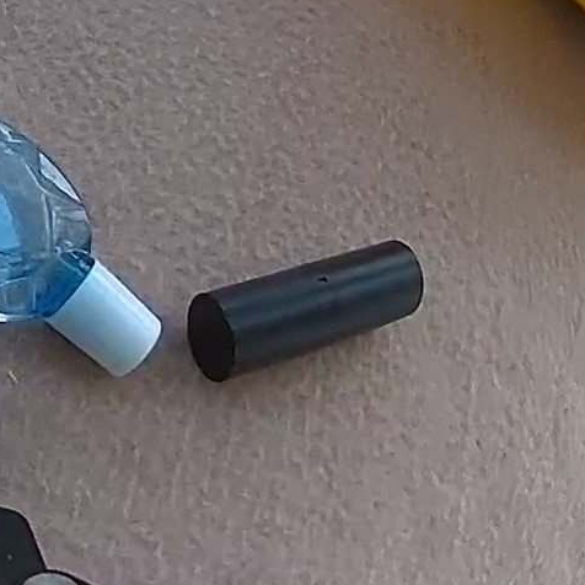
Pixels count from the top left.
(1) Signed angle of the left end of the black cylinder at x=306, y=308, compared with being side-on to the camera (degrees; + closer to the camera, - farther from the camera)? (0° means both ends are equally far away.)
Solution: 37
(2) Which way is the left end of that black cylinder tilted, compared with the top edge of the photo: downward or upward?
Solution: Downward.
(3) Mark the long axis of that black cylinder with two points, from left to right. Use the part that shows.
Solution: x=190, y=345 and x=421, y=269
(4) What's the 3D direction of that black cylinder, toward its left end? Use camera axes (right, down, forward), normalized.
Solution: x=-0.79, y=0.22, z=-0.58
